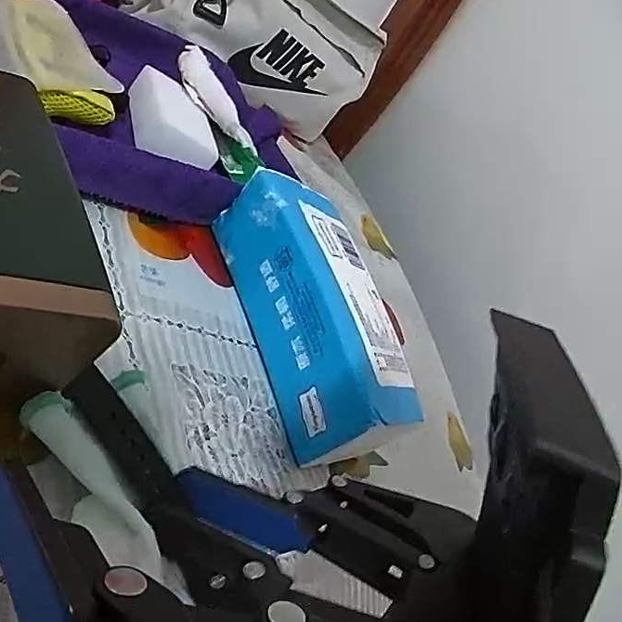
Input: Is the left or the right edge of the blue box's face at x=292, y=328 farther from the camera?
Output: Left.
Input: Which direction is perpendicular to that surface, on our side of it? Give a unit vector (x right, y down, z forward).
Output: (-0.56, -0.06, -0.83)
